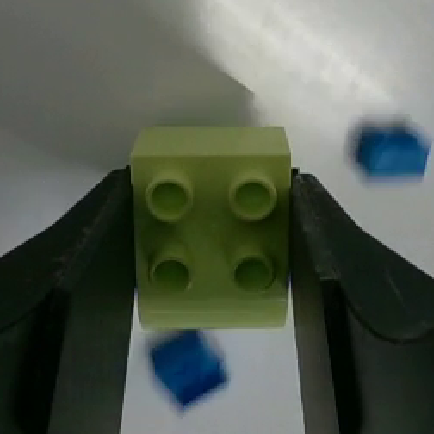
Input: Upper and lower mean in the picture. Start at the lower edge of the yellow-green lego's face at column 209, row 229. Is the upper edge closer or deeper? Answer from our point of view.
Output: closer
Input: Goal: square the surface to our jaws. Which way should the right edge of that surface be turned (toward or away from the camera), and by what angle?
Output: turn it toward the camera by 1°
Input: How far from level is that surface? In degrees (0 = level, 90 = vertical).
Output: 14°
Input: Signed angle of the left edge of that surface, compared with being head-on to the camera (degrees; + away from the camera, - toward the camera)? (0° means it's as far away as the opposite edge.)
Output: 2
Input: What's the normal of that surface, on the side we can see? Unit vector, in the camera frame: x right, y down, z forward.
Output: x=-0.01, y=0.43, z=-0.90
